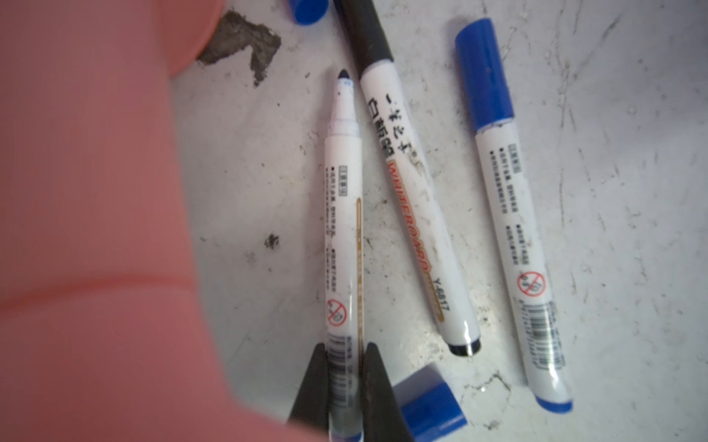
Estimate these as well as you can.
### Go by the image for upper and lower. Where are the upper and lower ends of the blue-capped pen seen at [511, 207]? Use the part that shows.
[472, 22] and [555, 413]

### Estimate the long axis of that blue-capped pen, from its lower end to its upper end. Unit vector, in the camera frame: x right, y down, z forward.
x=-0.24, y=-0.97, z=-0.05

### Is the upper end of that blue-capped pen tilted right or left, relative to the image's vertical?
left

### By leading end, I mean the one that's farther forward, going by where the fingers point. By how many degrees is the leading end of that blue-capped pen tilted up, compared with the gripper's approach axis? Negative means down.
65

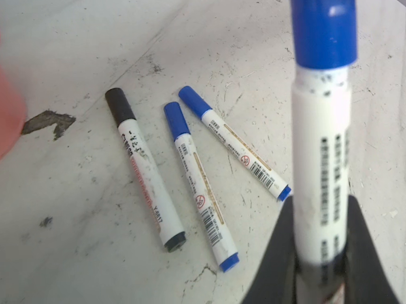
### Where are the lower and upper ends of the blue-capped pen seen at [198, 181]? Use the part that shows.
[230, 269] and [169, 102]

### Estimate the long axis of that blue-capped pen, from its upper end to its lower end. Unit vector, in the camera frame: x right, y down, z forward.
x=0.38, y=0.82, z=-0.42

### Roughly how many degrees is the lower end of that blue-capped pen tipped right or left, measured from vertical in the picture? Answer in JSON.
{"direction": "right", "degrees": 20}

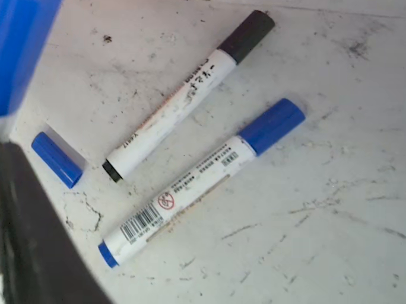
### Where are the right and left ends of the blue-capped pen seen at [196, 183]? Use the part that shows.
[297, 106] and [101, 256]

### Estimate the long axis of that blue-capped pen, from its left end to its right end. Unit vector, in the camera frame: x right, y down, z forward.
x=0.77, y=-0.63, z=0.12

